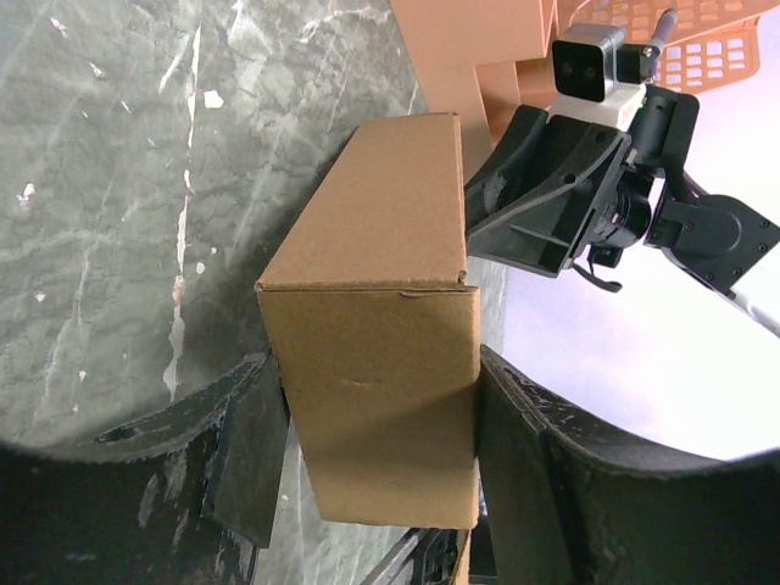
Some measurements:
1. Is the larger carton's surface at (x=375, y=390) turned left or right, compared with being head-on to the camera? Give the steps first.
Normal (right, down, forward): (-0.13, 0.46, -0.88)
Result: left
